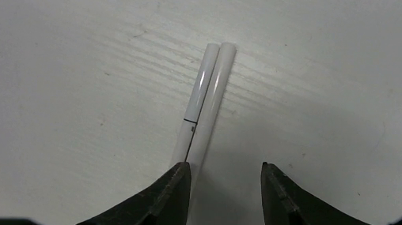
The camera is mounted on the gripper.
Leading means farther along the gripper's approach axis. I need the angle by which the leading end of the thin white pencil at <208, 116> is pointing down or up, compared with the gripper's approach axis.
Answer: 42° up
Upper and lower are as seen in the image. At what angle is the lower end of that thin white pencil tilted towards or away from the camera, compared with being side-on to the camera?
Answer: 0°
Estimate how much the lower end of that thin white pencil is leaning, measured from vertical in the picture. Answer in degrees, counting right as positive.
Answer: -16
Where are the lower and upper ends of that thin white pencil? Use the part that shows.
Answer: <187, 188> and <229, 43>
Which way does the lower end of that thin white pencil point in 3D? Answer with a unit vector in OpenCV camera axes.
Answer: x=-0.28, y=0.96, z=0.00
